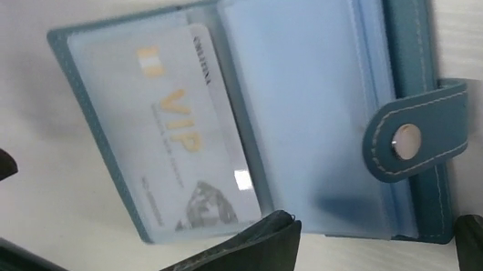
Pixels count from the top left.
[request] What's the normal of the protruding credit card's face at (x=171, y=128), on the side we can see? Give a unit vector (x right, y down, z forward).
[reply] [-0.51, 0.36, -0.78]
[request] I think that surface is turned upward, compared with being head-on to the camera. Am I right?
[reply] no
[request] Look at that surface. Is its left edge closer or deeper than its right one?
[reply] deeper
